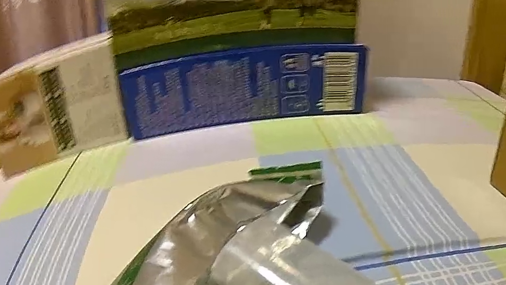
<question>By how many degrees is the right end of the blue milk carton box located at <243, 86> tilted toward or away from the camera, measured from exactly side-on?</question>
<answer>3° away from the camera</answer>
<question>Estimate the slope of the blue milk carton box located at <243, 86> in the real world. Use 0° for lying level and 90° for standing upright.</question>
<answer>0°</answer>
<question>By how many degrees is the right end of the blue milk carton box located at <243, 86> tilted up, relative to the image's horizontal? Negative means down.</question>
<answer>7</answer>
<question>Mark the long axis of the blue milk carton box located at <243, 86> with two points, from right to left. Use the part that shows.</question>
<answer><366, 79> and <122, 109></answer>
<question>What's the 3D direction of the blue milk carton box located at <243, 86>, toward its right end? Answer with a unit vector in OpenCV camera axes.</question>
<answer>(0.99, -0.11, 0.05)</answer>
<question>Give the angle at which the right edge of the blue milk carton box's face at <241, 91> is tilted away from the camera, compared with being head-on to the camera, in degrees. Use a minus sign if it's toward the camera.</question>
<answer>3</answer>
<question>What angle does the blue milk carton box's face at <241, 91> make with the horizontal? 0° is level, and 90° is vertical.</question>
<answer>88°</answer>
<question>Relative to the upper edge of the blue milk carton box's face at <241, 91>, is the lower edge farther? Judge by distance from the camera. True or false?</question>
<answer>True</answer>
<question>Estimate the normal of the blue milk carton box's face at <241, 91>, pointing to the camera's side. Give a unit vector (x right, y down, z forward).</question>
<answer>(0.09, 0.35, -0.93)</answer>
